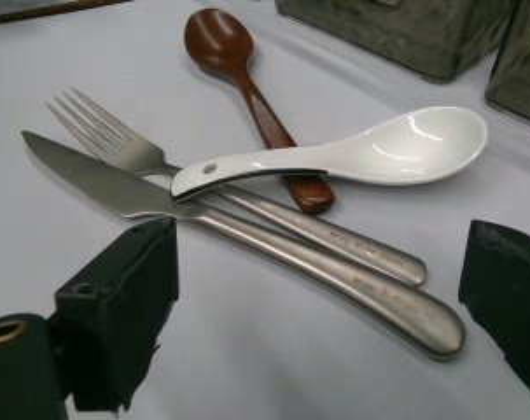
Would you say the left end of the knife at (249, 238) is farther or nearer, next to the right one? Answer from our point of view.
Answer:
farther
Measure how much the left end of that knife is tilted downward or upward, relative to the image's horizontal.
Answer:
up by 22 deg
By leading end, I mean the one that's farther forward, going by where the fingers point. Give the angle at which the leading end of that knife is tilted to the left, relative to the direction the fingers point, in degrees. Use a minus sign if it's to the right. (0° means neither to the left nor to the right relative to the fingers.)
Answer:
64
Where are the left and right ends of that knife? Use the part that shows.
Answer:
(17, 143) and (468, 327)
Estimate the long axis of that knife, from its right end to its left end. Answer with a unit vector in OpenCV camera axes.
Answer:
(-0.86, -0.32, 0.39)
